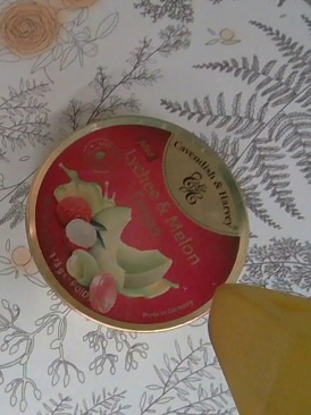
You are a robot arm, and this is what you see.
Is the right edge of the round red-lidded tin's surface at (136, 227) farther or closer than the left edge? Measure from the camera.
Farther
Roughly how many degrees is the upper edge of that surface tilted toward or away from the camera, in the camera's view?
Away from the camera by 3 degrees
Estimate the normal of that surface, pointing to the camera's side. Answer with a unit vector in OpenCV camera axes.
(0.22, -0.10, -0.97)
